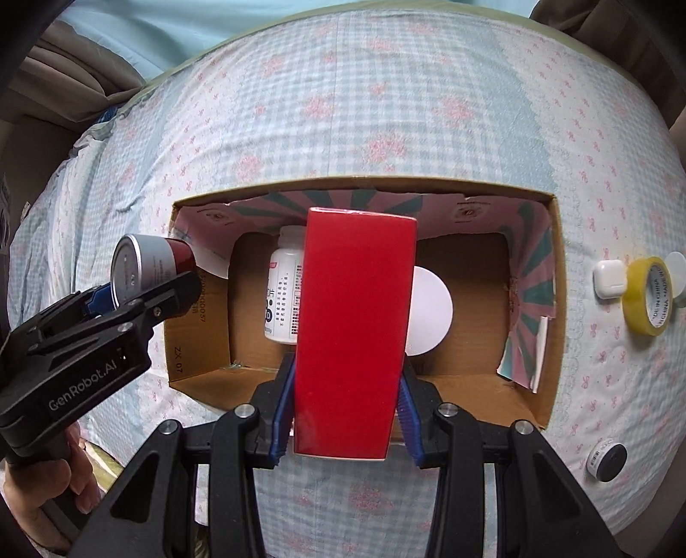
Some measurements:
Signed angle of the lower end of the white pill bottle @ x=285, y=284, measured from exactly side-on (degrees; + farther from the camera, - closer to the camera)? -6
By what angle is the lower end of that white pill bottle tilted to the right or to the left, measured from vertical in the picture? left by 6°
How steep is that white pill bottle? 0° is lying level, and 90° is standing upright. 4°
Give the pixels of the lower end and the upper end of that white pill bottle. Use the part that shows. x=280, y=343 and x=291, y=224
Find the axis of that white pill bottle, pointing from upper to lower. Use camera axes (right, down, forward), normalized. (-0.08, 0.99, -0.13)
